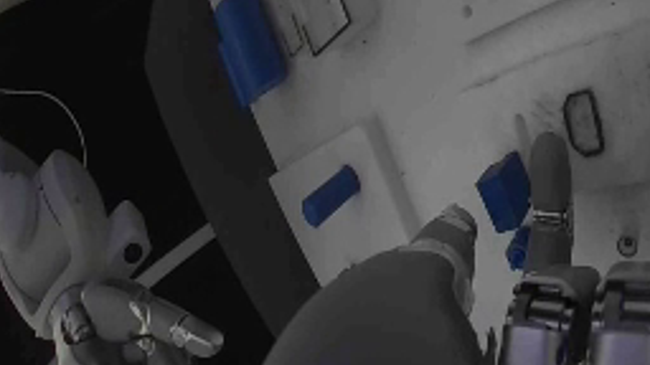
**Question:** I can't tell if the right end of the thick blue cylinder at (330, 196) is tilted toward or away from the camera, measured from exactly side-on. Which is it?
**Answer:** Away

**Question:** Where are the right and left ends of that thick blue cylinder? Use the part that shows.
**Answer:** (355, 174) and (305, 218)

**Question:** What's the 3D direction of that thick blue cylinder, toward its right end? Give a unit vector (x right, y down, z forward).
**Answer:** (0.72, -0.46, 0.52)

